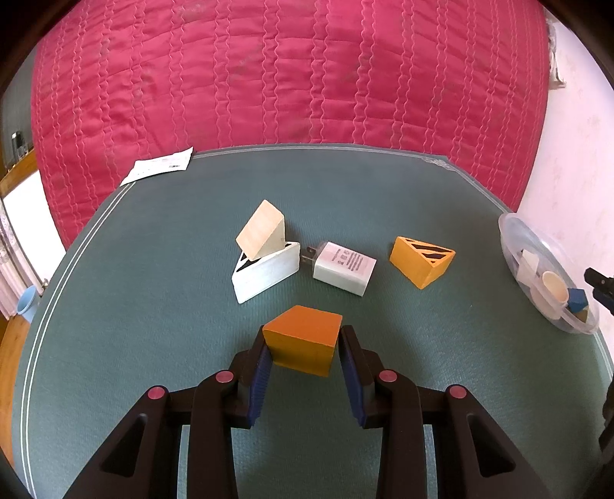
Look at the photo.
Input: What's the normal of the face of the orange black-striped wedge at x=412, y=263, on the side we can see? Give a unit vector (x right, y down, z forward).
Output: [-0.86, 0.31, -0.41]
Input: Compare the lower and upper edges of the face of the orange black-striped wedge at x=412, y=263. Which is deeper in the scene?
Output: the lower edge
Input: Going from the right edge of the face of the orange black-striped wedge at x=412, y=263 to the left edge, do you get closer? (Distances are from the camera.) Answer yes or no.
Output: no
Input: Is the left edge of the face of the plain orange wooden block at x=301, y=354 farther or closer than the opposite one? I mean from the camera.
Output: farther
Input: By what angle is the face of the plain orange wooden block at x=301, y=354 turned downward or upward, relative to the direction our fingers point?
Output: 16° downward
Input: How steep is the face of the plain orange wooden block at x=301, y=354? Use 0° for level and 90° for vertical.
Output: 76°
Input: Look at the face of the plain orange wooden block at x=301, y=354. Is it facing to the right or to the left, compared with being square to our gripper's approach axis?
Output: to the left
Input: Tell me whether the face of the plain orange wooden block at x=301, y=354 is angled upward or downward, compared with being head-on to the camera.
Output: downward
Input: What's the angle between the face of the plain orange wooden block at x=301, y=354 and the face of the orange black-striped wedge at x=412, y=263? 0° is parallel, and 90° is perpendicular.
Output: 48°
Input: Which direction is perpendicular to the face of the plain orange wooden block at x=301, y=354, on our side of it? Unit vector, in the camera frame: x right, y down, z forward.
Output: [-0.21, 0.43, -0.88]
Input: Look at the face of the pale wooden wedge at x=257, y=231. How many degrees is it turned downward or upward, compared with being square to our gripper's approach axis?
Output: 28° upward
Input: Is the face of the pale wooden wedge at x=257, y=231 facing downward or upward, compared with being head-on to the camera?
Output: upward
